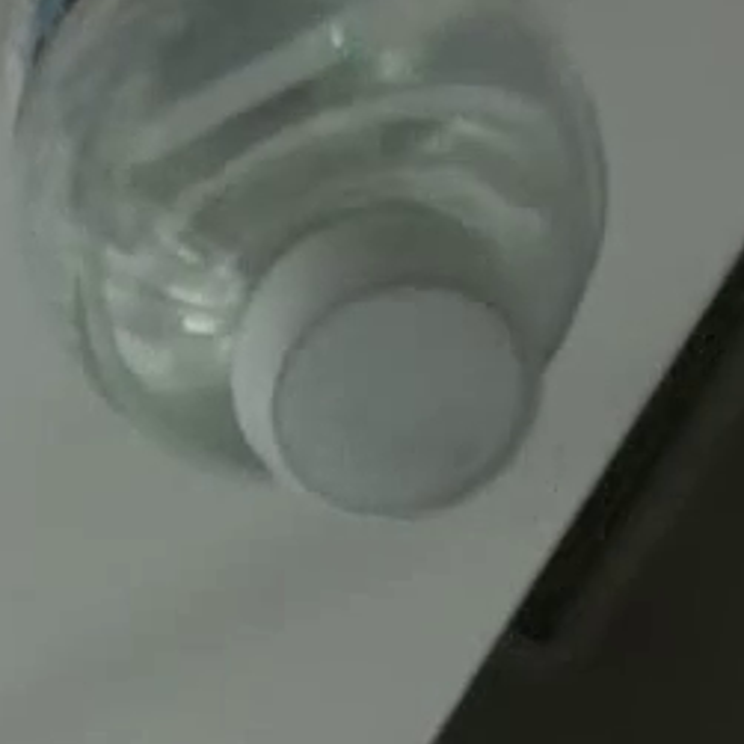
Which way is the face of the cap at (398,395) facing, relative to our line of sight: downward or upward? down
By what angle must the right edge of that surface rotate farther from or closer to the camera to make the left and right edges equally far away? turn it 12 degrees closer to the camera
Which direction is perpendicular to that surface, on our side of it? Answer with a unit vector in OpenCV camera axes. [0.18, 0.38, -0.91]
